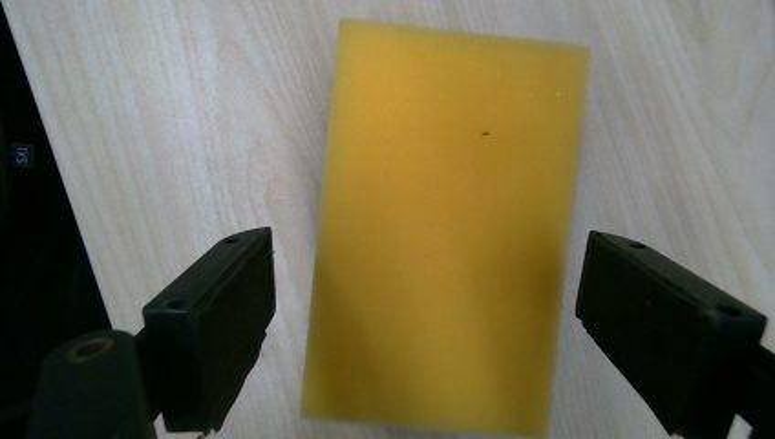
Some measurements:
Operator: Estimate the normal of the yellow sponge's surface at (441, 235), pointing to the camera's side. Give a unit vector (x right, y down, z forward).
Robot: x=0.01, y=0.02, z=-1.00
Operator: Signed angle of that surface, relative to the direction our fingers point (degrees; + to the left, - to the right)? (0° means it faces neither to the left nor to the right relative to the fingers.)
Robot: 0
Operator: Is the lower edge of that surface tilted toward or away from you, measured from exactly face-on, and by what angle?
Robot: 4° away
